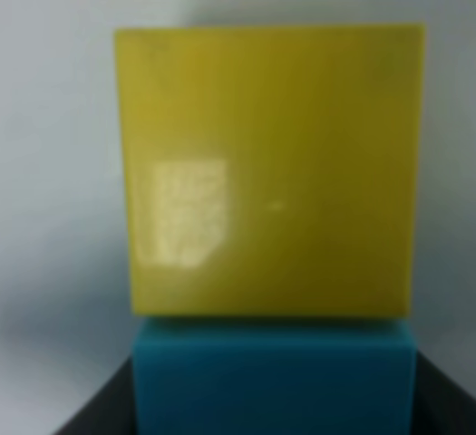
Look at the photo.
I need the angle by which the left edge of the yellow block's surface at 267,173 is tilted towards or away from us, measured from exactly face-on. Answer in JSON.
{"direction": "away", "degrees": 2}
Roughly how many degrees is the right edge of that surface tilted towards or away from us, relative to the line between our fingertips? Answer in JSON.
{"direction": "towards", "degrees": 5}
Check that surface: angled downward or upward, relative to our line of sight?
Down.
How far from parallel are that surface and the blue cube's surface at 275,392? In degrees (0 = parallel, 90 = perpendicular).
6 degrees.
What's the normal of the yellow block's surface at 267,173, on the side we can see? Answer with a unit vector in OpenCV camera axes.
(-0.09, 0.23, -0.97)
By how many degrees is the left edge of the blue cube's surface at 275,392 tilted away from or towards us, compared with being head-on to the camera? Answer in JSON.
{"direction": "none", "degrees": 0}
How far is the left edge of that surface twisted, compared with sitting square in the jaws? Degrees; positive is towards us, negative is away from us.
-3
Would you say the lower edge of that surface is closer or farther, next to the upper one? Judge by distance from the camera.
Farther.
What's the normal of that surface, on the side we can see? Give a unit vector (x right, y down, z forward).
(-0.06, 0.13, -0.99)
